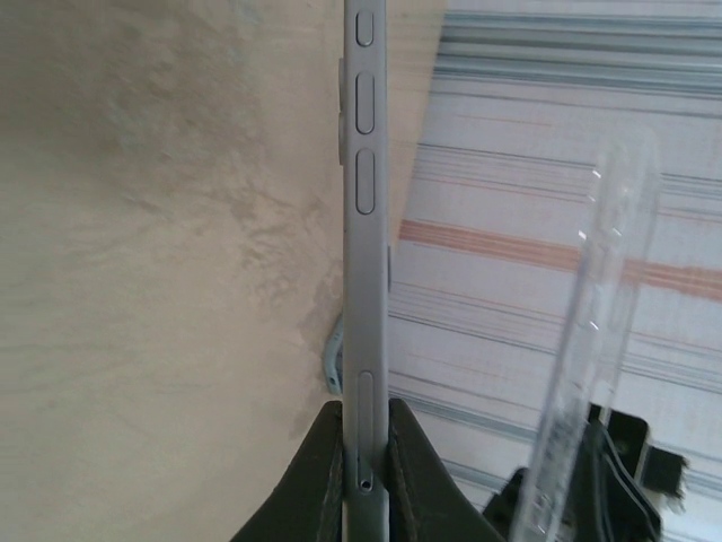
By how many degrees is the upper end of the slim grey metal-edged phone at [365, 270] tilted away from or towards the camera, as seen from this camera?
3° away
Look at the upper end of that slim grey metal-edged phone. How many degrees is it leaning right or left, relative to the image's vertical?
0°
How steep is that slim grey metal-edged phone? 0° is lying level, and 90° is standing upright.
12°
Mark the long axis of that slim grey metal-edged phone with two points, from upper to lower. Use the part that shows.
[364, 0] and [365, 541]
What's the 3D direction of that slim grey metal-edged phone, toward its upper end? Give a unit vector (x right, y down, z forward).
[0.00, -1.00, 0.03]
